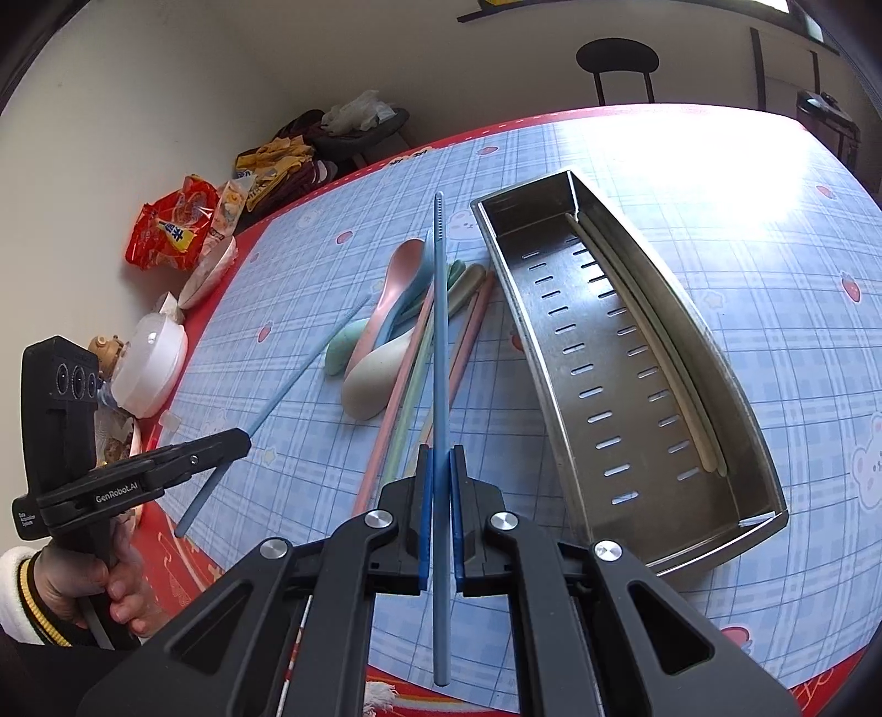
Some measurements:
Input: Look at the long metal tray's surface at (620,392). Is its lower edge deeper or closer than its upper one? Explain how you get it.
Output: Normal (right, down, forward): [-0.42, -0.50, -0.76]
Result: closer
